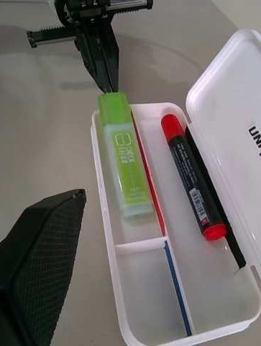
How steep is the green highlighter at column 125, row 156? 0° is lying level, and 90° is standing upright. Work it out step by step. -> Ends: upper column 111, row 92; lower column 138, row 217
Axis, lower to upper (right, down, forward): x=-0.19, y=-0.88, z=0.44
Up: x=0.04, y=-0.60, z=-0.80
Result: 10°
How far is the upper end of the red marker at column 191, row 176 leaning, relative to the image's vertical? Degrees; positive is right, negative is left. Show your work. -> Ends: upper column 164, row 115; lower column 218, row 239
Result: -23
